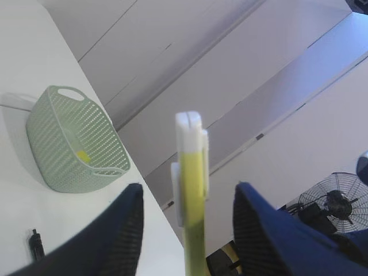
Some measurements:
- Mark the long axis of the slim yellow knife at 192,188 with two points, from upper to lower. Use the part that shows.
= 191,111 and 192,275
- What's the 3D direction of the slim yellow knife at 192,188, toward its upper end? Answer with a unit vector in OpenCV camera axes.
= [-0.01, -0.94, -0.33]
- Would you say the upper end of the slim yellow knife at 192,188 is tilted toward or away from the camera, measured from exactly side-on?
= Toward.
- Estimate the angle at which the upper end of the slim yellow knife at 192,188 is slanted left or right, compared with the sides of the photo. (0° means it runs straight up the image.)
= 0°.
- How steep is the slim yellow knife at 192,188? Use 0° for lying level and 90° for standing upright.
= 42°.
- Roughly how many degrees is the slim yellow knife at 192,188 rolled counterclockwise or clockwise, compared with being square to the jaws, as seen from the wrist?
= Counterclockwise by 1°.
